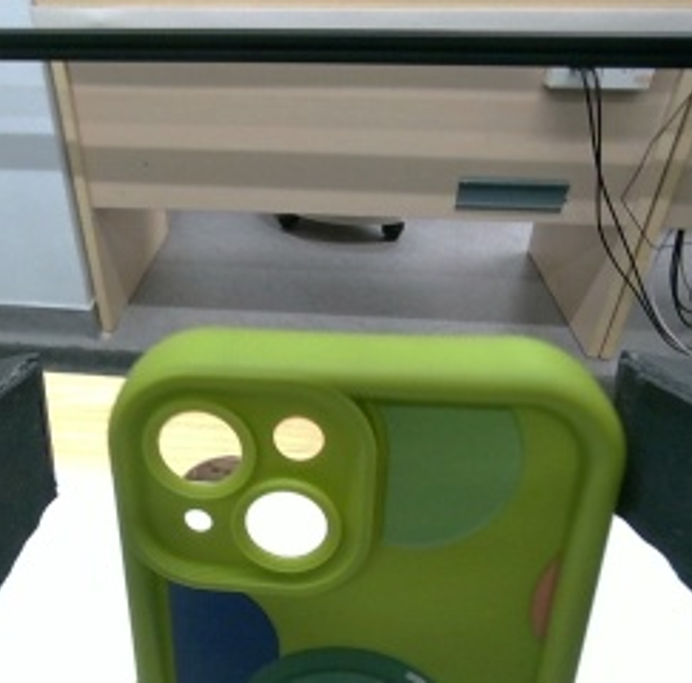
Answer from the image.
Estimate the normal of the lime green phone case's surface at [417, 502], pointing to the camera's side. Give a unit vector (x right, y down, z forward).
(0.03, 0.34, -0.94)

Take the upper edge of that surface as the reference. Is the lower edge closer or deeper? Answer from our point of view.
deeper

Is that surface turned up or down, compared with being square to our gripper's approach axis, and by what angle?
down by 3 degrees

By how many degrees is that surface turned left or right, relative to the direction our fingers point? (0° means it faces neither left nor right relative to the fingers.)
left by 5 degrees

